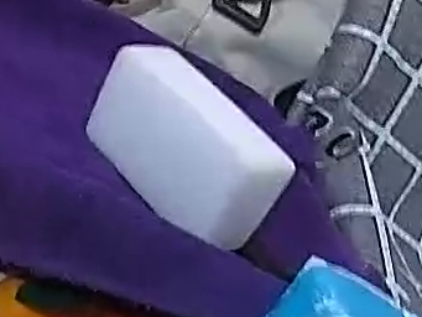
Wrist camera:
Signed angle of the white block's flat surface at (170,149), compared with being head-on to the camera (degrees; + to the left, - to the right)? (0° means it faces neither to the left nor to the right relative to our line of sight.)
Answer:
43
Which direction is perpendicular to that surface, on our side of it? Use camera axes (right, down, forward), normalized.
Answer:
(-0.65, 0.04, -0.76)
